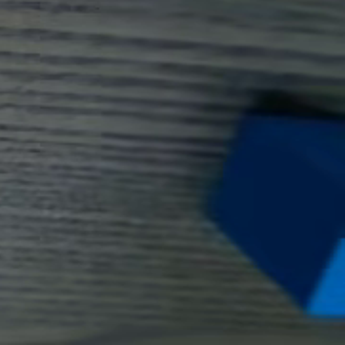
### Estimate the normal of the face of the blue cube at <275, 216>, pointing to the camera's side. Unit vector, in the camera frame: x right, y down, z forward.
x=-0.80, y=-0.03, z=-0.61

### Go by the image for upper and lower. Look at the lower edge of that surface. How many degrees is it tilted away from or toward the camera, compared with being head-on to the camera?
1° toward the camera.

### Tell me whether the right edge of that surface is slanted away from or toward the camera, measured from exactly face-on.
Toward the camera.

